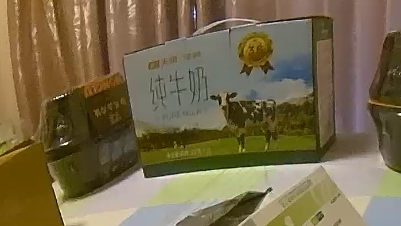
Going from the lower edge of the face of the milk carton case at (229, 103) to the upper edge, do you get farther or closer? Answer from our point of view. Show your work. Normal (right, down, forward): x=-0.43, y=0.21, z=-0.88
Result: Closer
